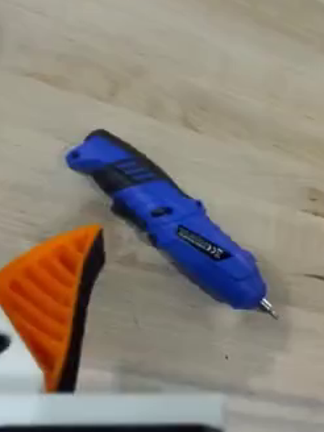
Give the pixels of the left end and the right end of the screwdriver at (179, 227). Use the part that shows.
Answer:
(84, 135) and (273, 319)
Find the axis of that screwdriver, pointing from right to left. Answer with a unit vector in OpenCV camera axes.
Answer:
[-0.71, -0.70, 0.03]
